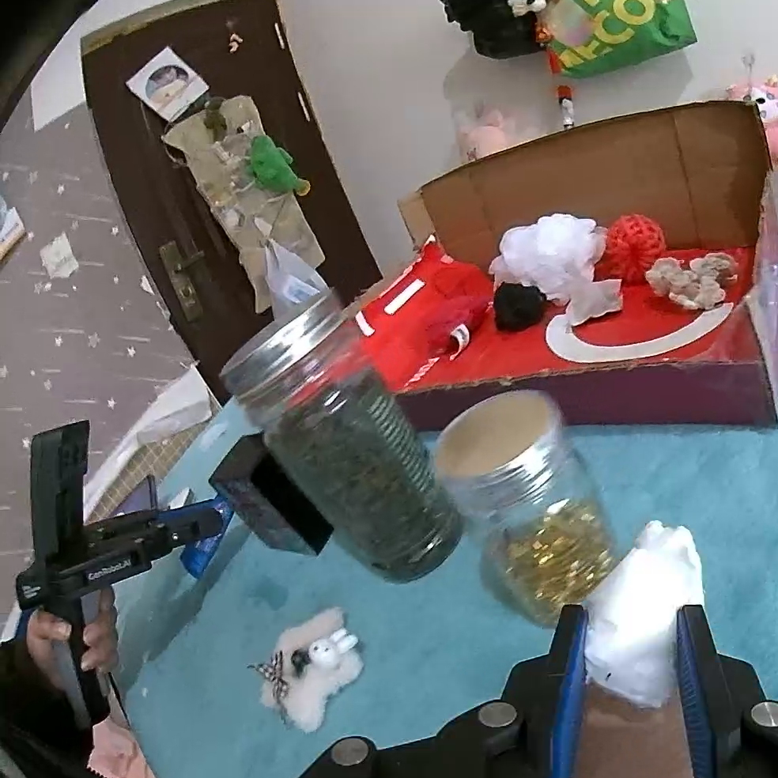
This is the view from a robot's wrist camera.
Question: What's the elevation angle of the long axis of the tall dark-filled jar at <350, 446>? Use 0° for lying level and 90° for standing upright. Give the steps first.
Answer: Ends: upper <275, 320>; lower <436, 567>
Axis, lower to upper (right, down, forward): [-0.48, -0.81, -0.33]
Up: [-0.50, -0.80, -0.34]
Result: 88 deg

